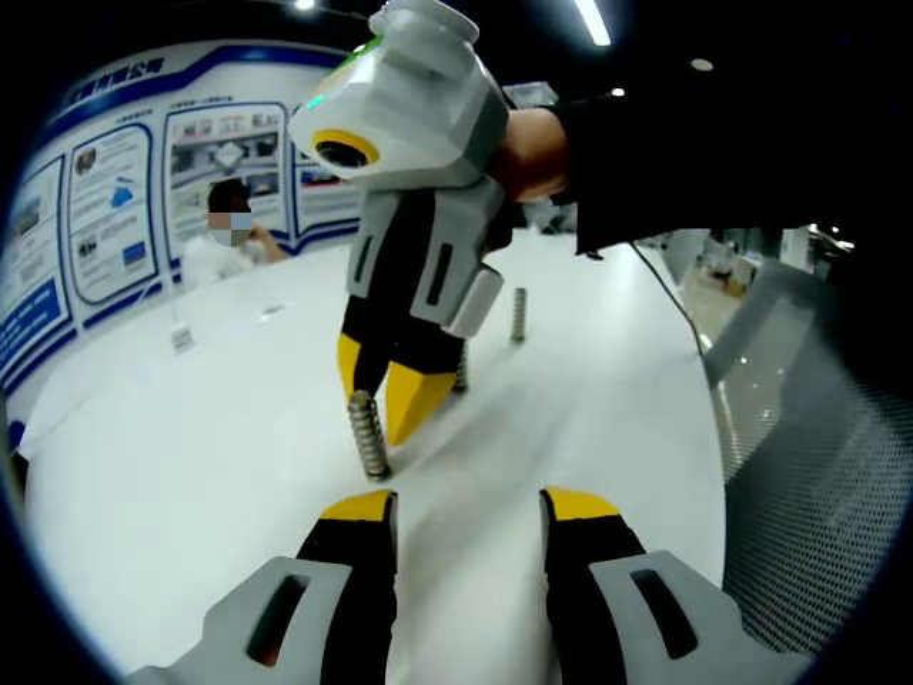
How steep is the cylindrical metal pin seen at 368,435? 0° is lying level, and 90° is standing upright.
90°
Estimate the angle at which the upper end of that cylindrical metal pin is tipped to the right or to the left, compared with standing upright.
0°
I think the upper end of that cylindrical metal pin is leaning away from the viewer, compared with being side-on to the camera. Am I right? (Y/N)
N
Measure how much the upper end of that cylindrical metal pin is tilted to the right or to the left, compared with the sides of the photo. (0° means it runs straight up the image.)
14° to the left
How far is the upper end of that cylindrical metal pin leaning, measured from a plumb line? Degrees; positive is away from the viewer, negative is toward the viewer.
0
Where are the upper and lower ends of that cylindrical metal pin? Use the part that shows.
357,390 and 380,479
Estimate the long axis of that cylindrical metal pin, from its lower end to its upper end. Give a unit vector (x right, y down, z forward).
x=0.00, y=-0.90, z=-0.45
